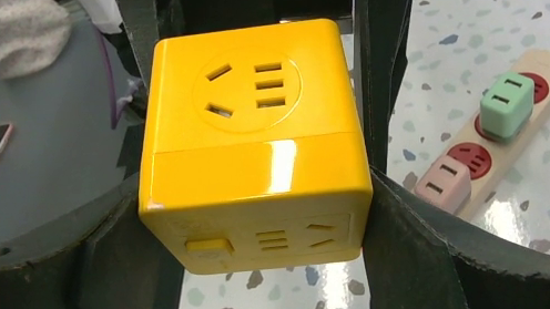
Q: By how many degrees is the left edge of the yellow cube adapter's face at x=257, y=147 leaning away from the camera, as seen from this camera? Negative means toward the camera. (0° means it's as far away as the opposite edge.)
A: 9
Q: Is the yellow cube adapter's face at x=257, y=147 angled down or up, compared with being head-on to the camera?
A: up
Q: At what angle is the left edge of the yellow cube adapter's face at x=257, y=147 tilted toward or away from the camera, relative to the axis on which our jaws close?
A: away by 7°
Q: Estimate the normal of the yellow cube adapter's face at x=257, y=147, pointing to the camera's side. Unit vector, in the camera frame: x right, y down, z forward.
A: x=-0.10, y=-0.48, z=-0.87
